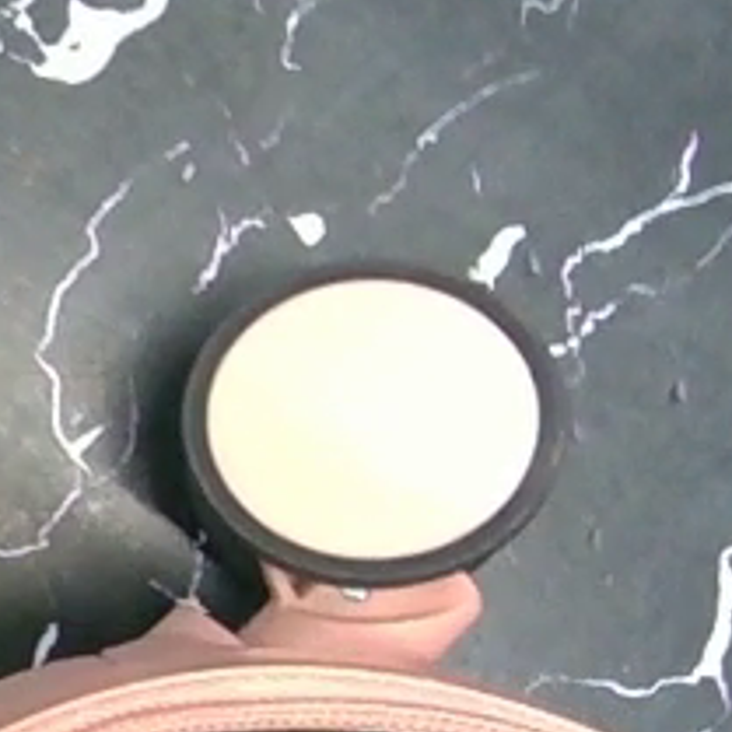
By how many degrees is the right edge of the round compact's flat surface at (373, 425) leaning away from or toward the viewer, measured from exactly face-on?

4 deg away from the viewer.

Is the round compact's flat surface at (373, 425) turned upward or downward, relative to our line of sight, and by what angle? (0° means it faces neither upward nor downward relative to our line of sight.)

10 deg upward.

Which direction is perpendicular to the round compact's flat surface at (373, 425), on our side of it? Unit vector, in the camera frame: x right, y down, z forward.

x=0.06, y=-0.21, z=-0.98

